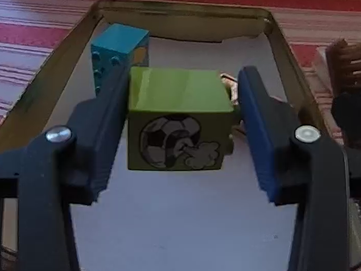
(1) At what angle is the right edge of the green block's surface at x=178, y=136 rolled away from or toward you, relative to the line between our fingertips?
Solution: away from me by 2°
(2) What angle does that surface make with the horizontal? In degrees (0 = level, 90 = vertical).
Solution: 81°
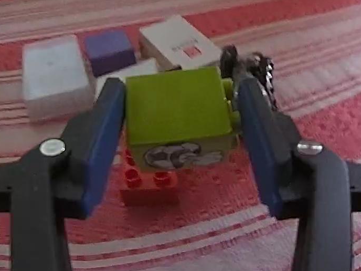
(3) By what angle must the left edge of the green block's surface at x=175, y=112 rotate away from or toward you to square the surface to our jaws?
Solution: turn it toward me by 2°
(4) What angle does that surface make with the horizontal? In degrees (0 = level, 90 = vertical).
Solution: 14°
